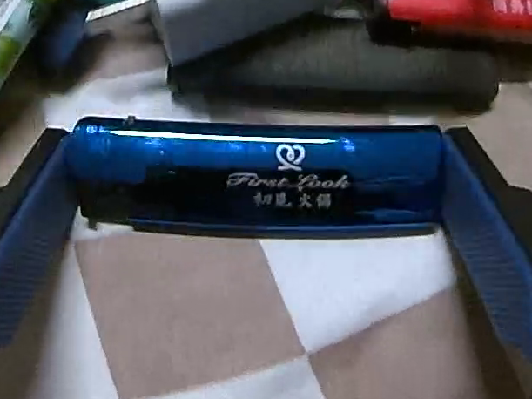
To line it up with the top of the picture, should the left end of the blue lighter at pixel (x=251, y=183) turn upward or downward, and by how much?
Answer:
Turn it 2 degrees down.
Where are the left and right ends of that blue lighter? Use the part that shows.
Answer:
(x=61, y=167) and (x=442, y=183)
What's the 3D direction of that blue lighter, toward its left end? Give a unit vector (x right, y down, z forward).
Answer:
x=-1.00, y=-0.04, z=-0.02
